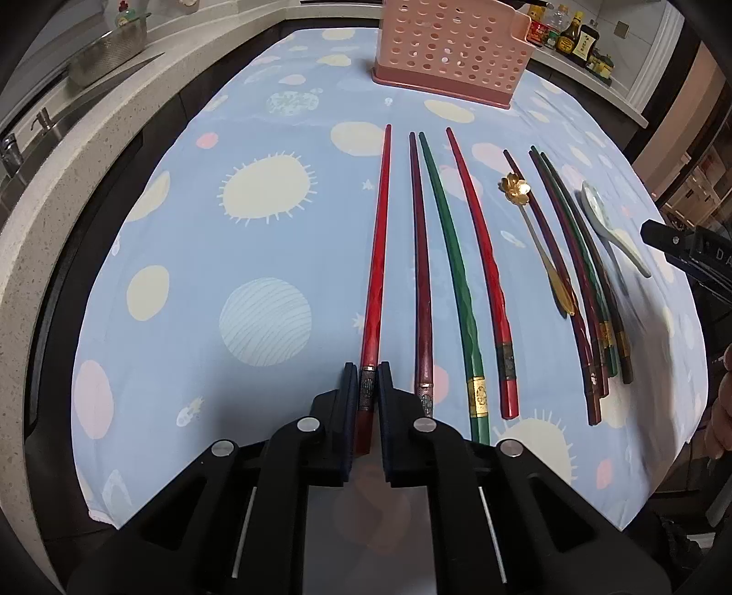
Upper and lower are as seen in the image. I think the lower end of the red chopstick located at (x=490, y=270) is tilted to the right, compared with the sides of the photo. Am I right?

Yes

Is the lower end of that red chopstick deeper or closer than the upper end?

Closer

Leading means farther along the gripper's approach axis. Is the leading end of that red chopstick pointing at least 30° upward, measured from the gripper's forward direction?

Yes

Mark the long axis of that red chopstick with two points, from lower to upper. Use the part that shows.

(x=510, y=419) and (x=447, y=127)

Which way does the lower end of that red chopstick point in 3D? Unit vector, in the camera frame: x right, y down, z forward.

x=-0.02, y=0.90, z=-0.43

